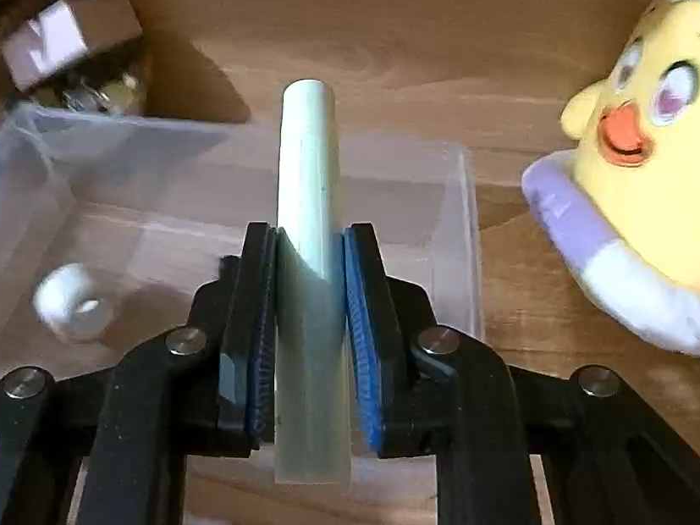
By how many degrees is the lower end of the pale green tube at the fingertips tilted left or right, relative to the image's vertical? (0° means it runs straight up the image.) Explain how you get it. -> Ends: lower column 315, row 483; upper column 307, row 79
Result: 1° right
